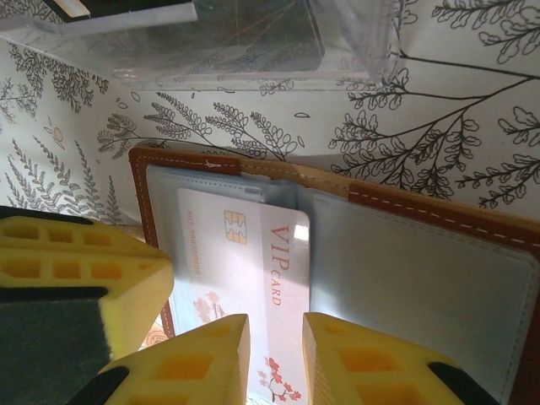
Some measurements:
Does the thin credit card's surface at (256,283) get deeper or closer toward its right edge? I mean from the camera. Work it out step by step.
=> Normal (right, down, forward): x=-0.53, y=0.33, z=-0.79
Result: closer
